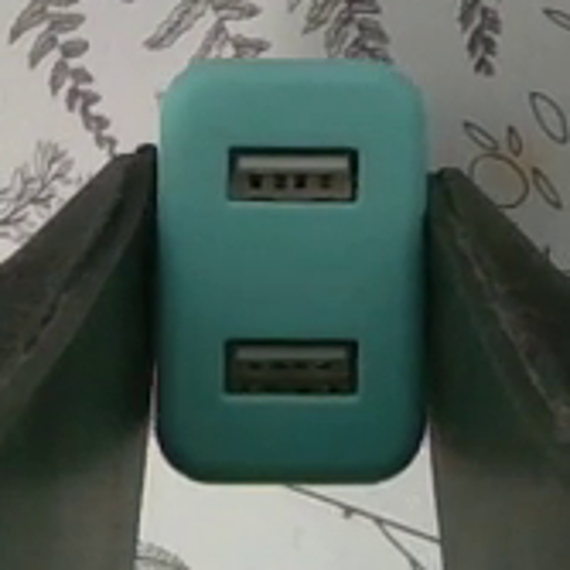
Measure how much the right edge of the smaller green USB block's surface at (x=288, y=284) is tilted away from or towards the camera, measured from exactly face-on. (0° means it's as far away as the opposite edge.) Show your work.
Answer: Normal (right, down, forward): [0.05, 0.15, -0.99]
Result: 3° away
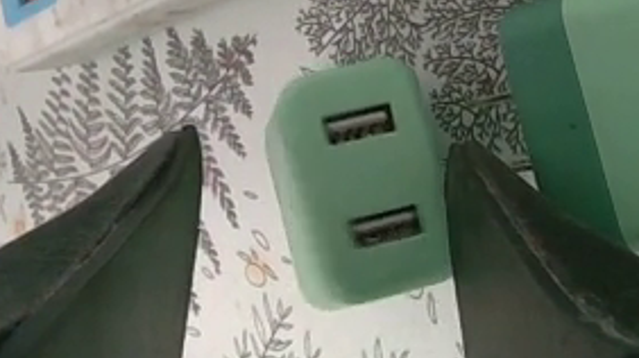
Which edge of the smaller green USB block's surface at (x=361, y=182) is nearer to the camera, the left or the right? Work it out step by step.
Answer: Normal (right, down, forward): [0.13, 0.01, -0.99]
Result: left
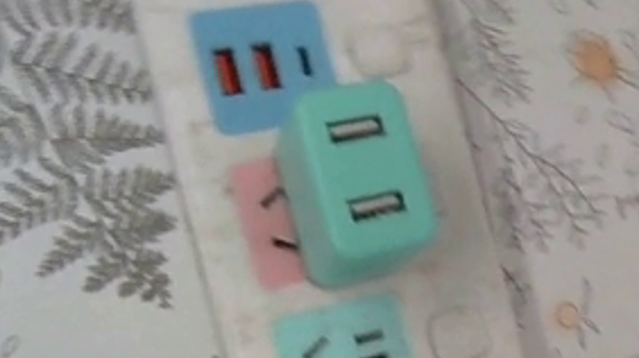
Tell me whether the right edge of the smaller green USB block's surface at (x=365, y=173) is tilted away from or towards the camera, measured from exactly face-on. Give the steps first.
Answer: Normal (right, down, forward): [0.14, -0.23, -0.96]
Result: away
